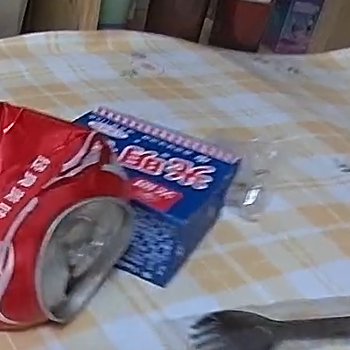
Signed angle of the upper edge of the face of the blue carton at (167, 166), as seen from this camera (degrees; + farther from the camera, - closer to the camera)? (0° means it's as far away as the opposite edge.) 60
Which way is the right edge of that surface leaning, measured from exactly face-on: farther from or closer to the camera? farther from the camera
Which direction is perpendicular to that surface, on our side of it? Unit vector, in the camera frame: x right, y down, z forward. x=0.24, y=-0.83, z=-0.50
